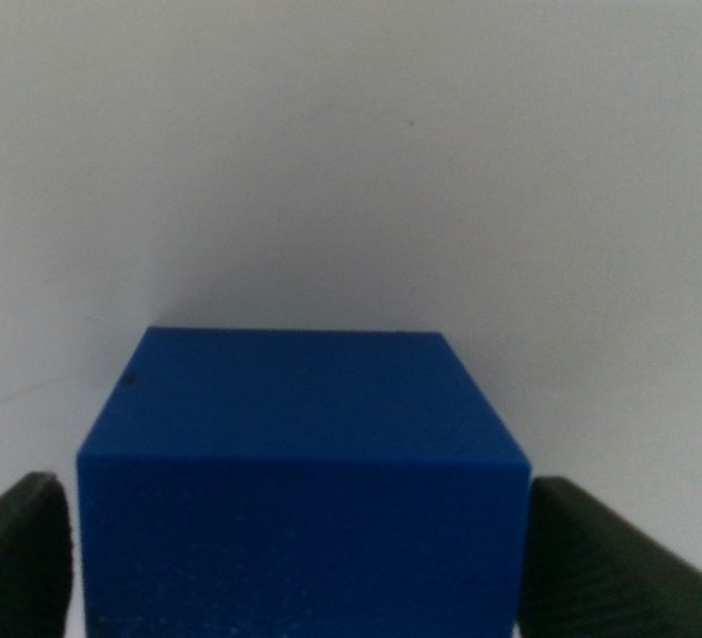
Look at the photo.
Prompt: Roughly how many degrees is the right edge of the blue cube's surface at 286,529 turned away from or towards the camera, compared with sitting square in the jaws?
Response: 0°

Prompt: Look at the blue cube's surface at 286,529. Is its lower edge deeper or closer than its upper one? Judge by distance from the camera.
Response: Deeper

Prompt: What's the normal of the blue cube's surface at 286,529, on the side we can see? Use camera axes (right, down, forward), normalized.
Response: (0.12, 0.30, -0.95)

